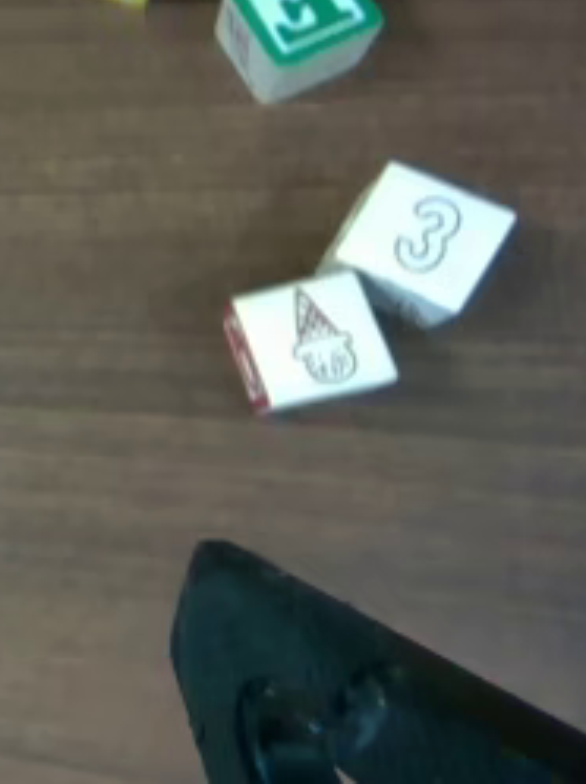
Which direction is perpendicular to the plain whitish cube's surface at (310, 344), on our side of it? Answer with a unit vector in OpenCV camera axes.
[0.17, -0.07, -0.98]
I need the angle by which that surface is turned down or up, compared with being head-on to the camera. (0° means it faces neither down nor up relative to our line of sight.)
Up by 7 degrees.
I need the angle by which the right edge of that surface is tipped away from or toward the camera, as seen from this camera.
Away from the camera by 10 degrees.
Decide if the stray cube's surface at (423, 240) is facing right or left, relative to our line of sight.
Right.
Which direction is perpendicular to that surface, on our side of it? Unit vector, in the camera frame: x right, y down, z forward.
[0.15, -0.05, -0.99]
